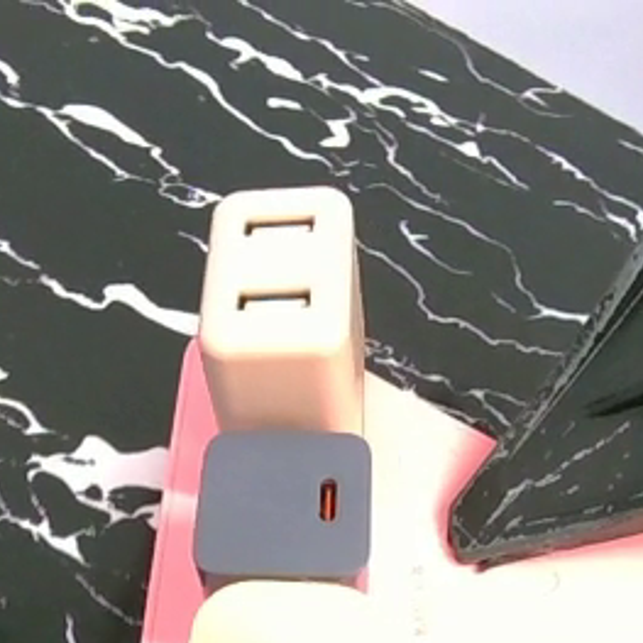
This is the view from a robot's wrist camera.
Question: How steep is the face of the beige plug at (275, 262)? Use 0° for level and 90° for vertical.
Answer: 21°

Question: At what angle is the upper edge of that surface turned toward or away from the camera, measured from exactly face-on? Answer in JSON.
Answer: {"direction": "away", "degrees": 48}

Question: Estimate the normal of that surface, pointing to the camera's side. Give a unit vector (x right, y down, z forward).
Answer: (-0.07, -0.70, -0.71)

